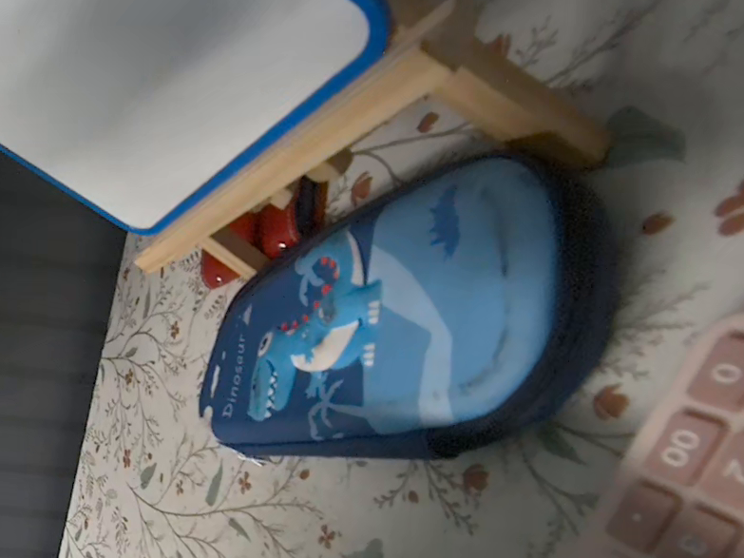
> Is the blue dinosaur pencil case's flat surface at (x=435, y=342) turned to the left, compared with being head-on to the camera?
Yes.
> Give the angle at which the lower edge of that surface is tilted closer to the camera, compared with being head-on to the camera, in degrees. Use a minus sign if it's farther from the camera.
2
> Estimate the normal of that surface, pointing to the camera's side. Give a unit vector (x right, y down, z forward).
[-0.71, -0.06, -0.71]
